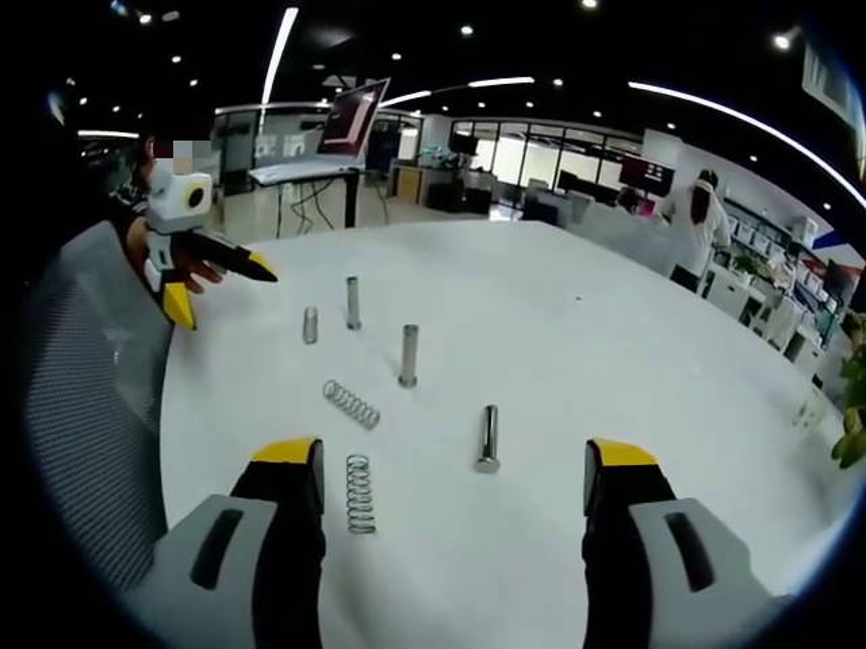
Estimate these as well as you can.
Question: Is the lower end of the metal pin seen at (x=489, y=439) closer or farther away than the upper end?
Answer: closer

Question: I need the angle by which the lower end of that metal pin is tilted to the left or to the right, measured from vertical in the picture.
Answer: to the left by 3 degrees

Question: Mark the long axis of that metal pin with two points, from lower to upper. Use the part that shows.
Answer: (x=487, y=472) and (x=490, y=406)

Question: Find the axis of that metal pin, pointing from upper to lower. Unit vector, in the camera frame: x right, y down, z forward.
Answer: x=-0.19, y=0.43, z=-0.88

